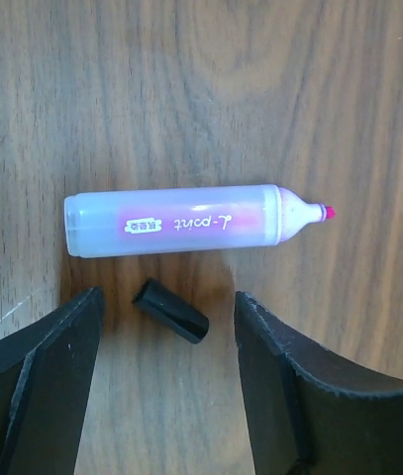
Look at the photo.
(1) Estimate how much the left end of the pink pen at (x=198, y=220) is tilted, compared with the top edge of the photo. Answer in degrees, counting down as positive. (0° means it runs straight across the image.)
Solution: 3
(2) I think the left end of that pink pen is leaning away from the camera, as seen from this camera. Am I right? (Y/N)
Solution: N
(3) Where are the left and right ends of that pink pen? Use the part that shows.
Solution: (x=65, y=227) and (x=334, y=213)
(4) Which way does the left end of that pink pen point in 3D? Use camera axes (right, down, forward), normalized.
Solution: [-0.98, 0.06, -0.21]
